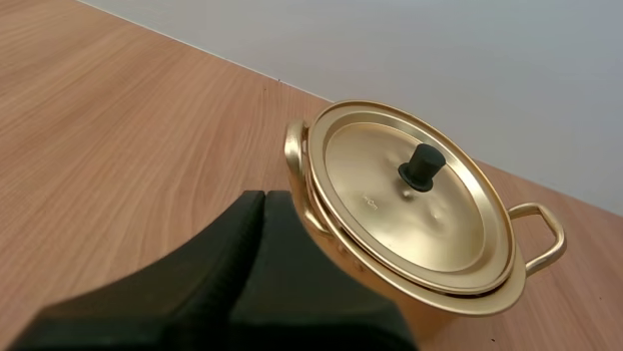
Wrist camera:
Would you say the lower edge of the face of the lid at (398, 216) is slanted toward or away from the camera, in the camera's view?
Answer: Toward the camera
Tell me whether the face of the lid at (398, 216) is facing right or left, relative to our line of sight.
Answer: Right
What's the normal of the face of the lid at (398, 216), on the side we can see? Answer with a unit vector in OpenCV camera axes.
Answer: (0.36, -0.63, -0.68)
